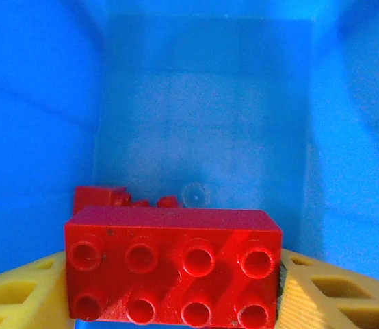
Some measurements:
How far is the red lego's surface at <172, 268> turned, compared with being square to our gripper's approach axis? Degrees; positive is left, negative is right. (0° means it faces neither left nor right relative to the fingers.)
3
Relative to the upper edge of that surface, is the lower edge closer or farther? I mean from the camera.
farther
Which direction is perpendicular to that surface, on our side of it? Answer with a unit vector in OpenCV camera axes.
[0.03, 0.10, -0.99]
